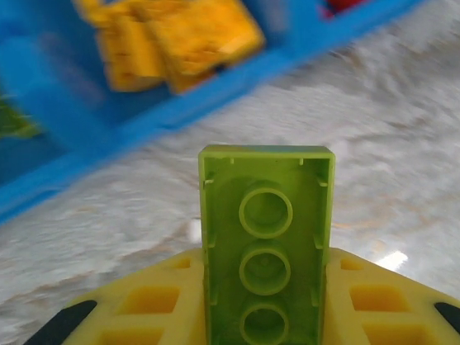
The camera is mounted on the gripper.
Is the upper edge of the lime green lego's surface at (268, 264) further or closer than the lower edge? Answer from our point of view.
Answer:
closer
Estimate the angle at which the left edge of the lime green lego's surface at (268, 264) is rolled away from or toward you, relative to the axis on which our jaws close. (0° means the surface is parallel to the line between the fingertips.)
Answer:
0 deg
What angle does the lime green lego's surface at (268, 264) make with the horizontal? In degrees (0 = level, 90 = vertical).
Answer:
13 deg
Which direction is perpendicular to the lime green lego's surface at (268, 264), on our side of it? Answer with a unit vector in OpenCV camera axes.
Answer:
[-0.10, 0.20, -0.98]
